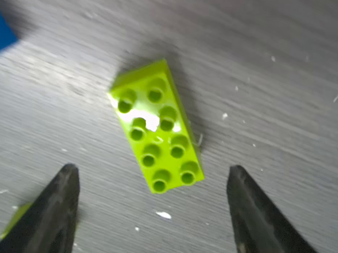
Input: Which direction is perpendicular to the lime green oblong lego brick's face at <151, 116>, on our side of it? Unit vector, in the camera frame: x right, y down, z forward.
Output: (-0.02, 0.52, -0.85)
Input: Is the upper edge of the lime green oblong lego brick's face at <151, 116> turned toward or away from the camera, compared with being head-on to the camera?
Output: Toward
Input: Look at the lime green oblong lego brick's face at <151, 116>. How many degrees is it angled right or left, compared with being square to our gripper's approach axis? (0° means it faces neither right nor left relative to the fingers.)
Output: Left by 1 deg
